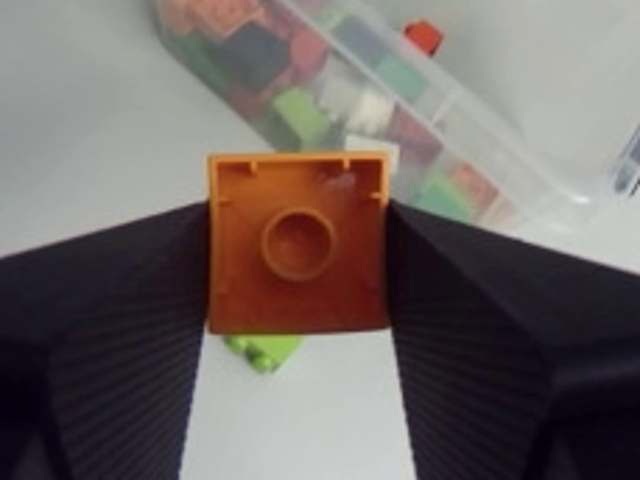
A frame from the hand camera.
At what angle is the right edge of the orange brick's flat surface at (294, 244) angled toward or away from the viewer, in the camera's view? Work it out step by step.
Normal (right, down, forward): [0.05, 0.08, -1.00]
Result: 0°.
